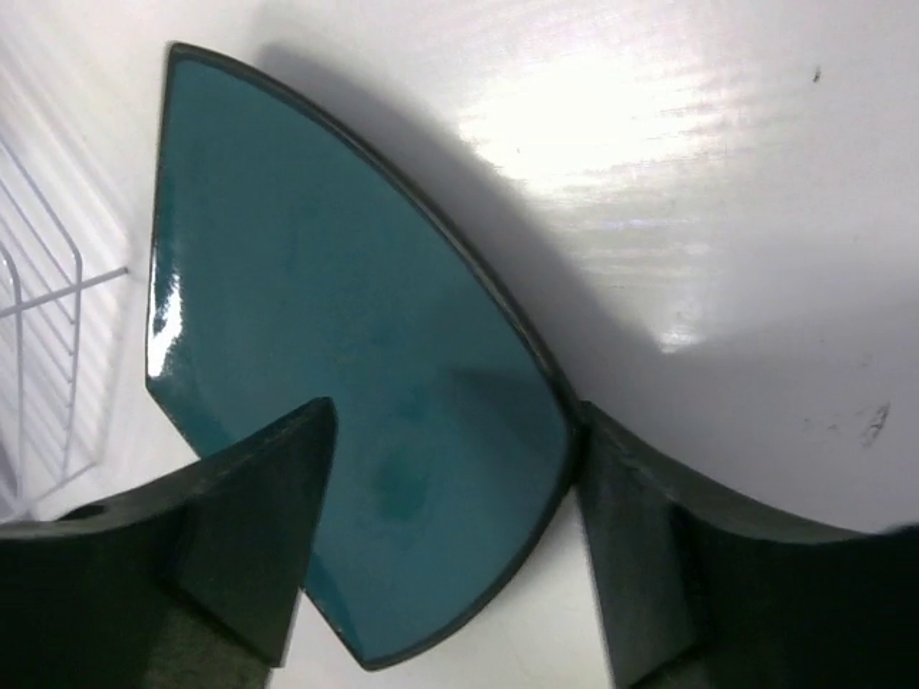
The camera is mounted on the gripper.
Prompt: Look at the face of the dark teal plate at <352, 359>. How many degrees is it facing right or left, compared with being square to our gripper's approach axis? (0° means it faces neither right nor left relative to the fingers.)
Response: Left by 37 deg.

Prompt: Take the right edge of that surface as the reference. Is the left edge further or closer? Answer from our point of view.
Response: Further.

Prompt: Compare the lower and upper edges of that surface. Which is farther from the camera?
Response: Lower.

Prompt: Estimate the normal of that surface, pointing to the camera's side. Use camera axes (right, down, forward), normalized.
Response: [-0.58, 0.33, -0.74]

